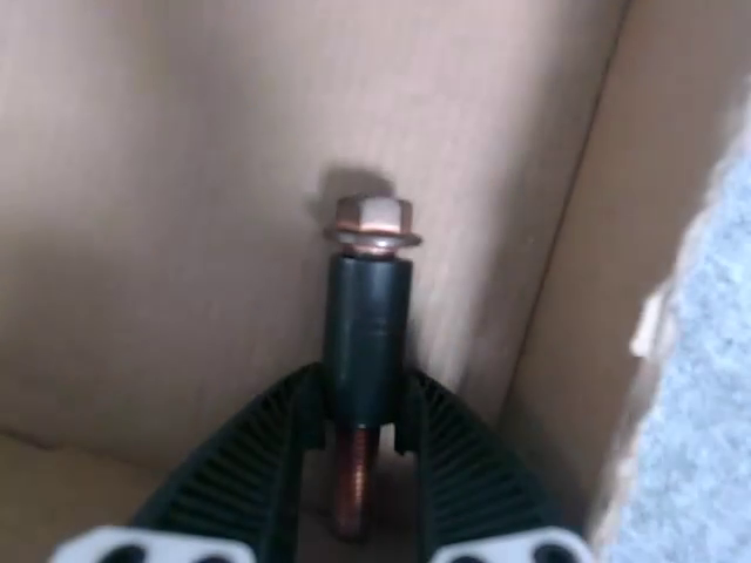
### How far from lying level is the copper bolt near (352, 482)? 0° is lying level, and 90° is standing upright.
10 deg

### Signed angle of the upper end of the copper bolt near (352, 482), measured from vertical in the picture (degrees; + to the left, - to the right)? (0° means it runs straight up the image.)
-6

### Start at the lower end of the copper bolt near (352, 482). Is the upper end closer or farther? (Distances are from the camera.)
closer

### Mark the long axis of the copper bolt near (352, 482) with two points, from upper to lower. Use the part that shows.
(358, 428) and (346, 541)

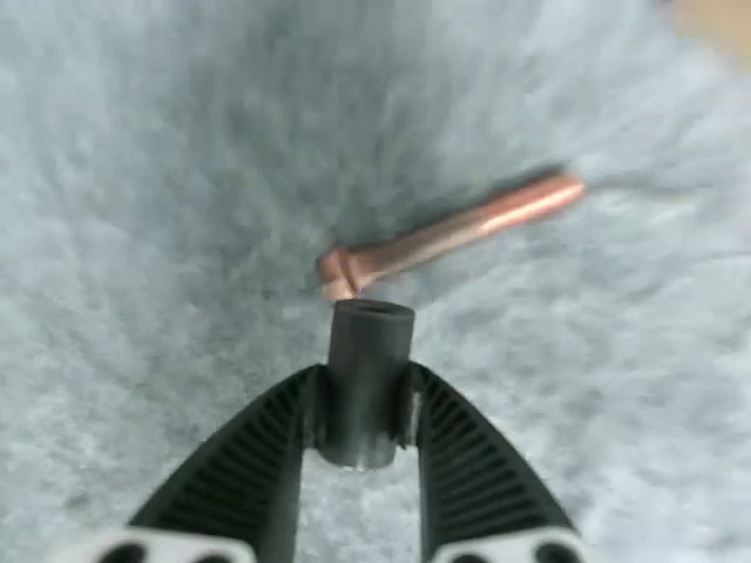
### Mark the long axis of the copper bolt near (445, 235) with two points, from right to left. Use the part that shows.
(582, 180) and (318, 286)

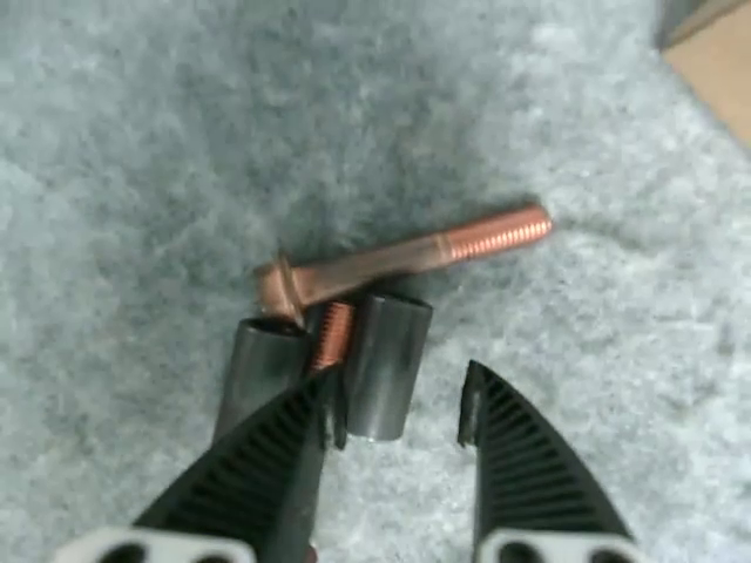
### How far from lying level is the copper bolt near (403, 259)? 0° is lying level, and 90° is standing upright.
5 deg

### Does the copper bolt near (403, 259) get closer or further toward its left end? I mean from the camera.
closer

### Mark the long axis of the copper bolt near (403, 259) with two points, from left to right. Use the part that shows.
(258, 297) and (551, 219)

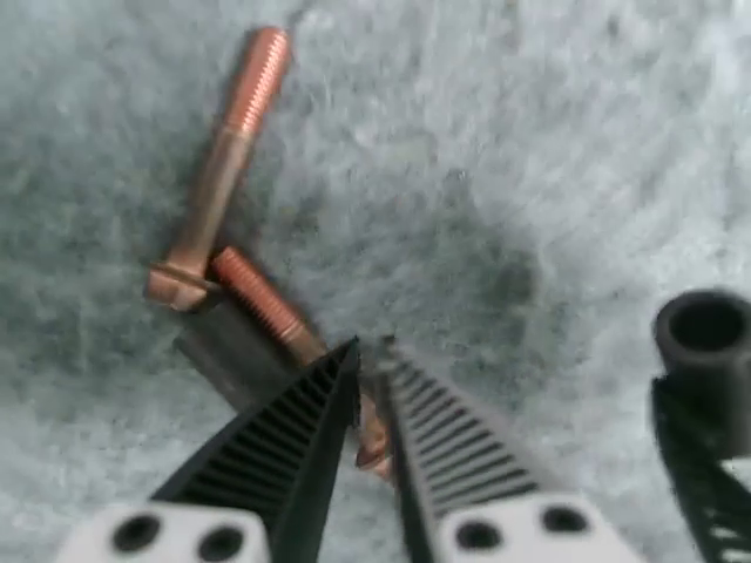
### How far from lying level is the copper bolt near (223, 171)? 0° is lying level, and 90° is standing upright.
6 deg

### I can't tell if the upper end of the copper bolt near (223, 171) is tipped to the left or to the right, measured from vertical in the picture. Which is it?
right

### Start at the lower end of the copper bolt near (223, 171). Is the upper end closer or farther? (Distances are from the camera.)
farther

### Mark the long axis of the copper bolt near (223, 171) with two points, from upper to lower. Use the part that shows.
(277, 28) and (170, 307)

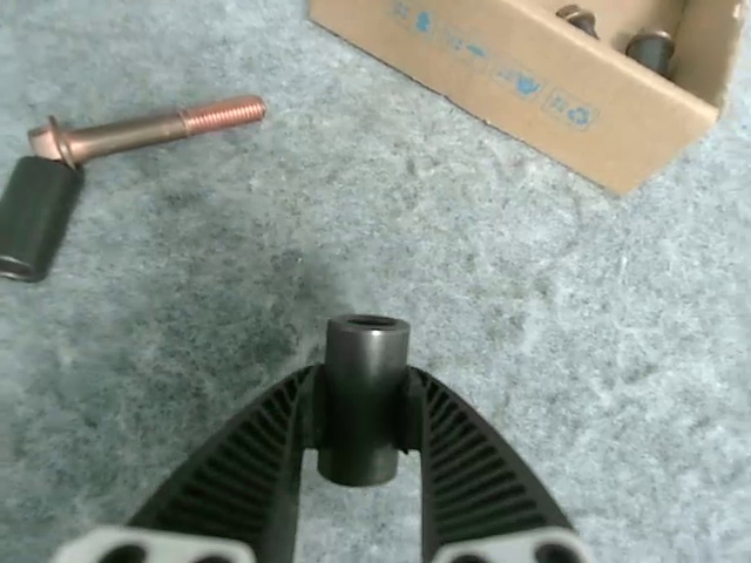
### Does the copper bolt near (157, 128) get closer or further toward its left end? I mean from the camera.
closer

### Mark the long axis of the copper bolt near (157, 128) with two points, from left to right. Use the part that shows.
(35, 156) and (265, 105)

